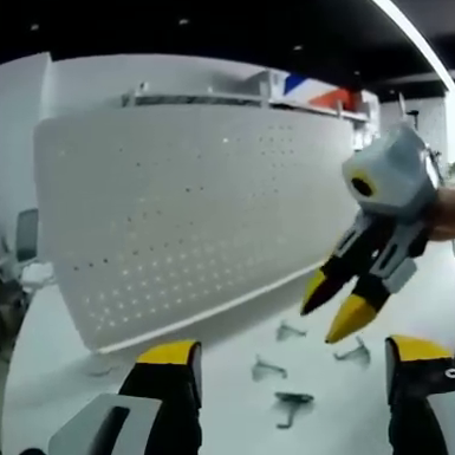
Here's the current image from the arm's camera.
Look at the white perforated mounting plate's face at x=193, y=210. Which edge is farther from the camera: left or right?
The right edge
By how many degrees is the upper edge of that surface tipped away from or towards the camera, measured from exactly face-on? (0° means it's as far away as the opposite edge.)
5° towards the camera
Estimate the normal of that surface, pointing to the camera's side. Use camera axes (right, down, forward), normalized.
x=0.48, y=0.14, z=-0.86
